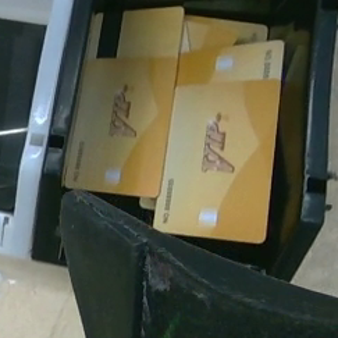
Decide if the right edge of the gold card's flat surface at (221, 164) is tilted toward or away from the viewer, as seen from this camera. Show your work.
Normal (right, down, forward): (-0.35, -0.30, -0.89)
Result: toward

